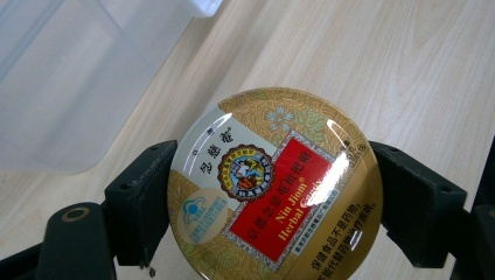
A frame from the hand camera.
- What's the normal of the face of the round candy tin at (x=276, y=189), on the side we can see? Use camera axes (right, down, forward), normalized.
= (-0.02, -0.08, -1.00)
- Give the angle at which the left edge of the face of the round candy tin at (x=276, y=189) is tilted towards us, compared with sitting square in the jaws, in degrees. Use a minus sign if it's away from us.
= -1
